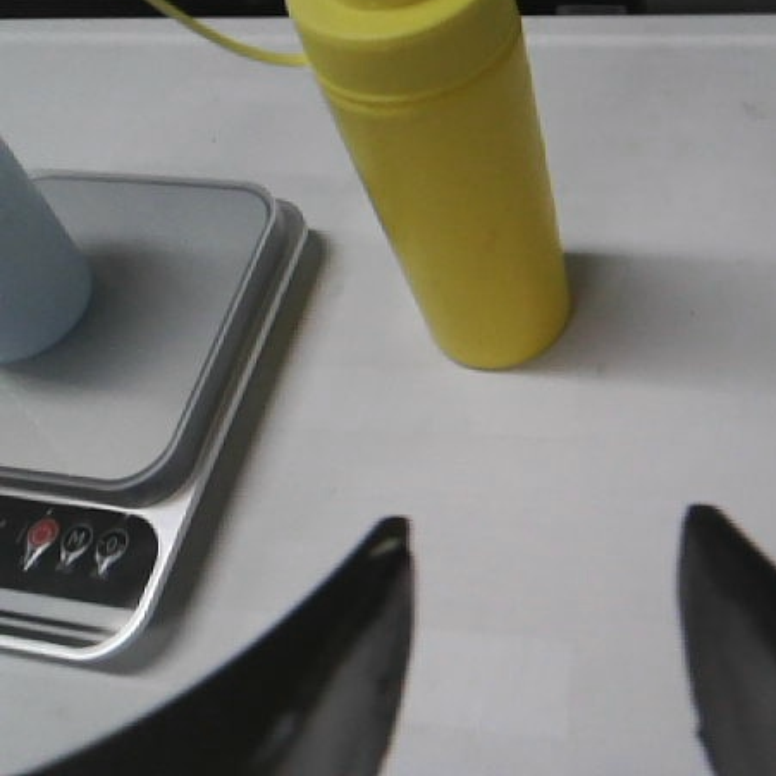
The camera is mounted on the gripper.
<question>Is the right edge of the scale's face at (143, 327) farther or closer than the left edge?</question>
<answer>Closer</answer>
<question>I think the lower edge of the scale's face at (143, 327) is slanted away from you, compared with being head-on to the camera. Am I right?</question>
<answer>No</answer>
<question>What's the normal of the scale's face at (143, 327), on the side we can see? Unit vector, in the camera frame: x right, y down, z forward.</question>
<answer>x=-0.28, y=-0.47, z=-0.84</answer>
